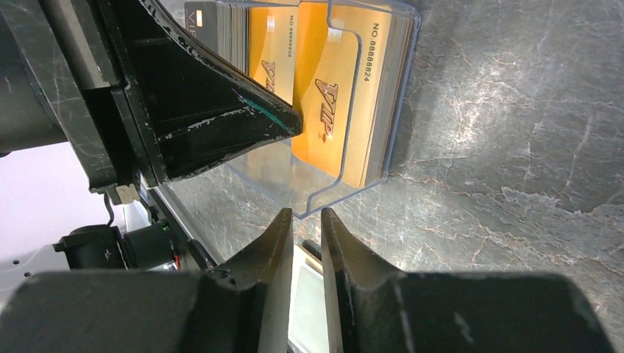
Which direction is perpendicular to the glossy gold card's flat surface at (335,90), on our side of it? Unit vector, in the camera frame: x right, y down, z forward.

(-0.67, 0.29, -0.68)

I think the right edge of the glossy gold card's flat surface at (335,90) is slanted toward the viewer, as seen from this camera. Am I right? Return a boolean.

true

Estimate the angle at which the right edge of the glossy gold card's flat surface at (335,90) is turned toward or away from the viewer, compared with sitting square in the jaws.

42° toward the viewer

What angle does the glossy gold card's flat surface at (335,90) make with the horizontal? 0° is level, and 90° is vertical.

6°

